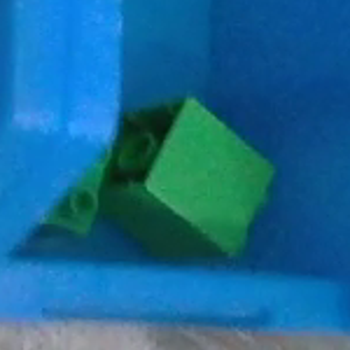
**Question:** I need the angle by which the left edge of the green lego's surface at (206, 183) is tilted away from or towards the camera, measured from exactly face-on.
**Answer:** Towards by 44°.

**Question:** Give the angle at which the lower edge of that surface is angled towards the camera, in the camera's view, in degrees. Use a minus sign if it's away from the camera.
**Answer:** 5

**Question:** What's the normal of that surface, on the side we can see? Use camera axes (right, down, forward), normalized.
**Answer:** (0.68, -0.07, -0.73)

